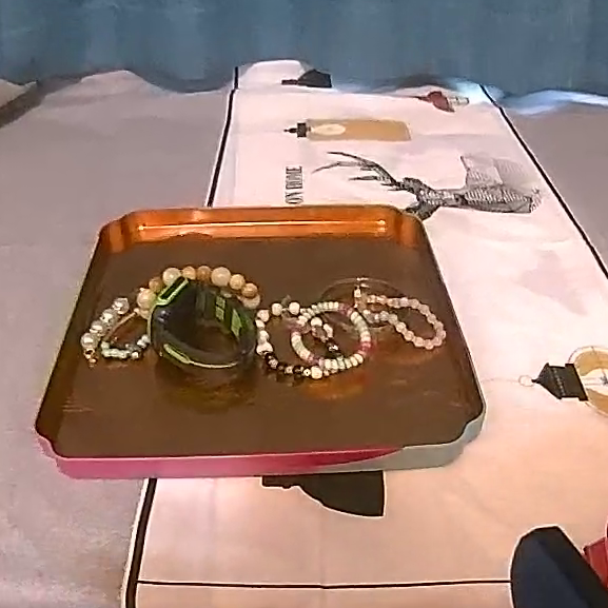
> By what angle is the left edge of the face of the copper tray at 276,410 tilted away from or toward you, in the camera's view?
Away by 2 degrees.
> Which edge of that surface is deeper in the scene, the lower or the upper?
Upper.
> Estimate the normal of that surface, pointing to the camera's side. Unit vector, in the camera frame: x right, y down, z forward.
x=0.00, y=-0.79, z=-0.62
